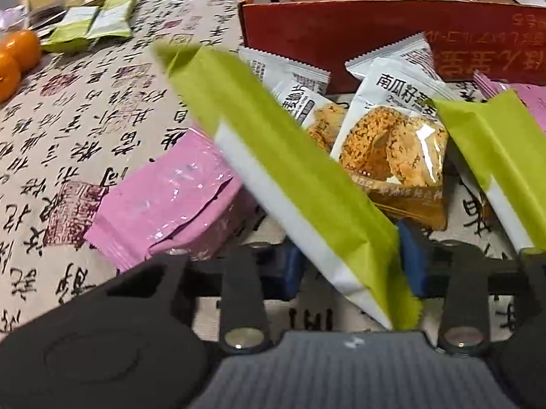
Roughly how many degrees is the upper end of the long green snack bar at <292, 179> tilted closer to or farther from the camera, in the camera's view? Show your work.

Ends: upper <174, 29>; lower <421, 319>
Axis, lower to upper (right, down, forward): [-0.65, -0.76, 0.00]
Result: farther by 2 deg

